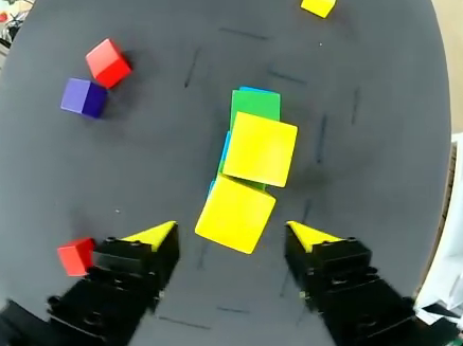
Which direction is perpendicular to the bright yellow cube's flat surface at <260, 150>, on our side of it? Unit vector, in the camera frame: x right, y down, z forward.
x=0.02, y=0.05, z=-1.00

